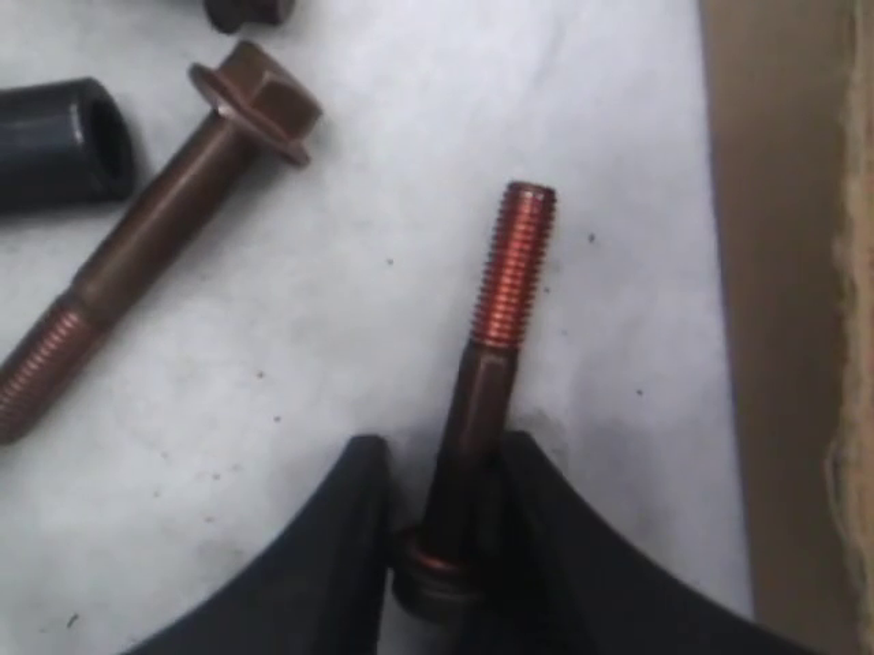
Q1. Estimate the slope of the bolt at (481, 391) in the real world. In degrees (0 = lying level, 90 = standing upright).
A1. 6°.

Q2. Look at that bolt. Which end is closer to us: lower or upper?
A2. Upper.

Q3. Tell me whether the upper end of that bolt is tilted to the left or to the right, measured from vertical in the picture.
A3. Right.

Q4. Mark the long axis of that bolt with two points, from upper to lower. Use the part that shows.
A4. (533, 184) and (425, 618)

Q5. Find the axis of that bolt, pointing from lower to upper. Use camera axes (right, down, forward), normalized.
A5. [0.23, -0.97, -0.11]

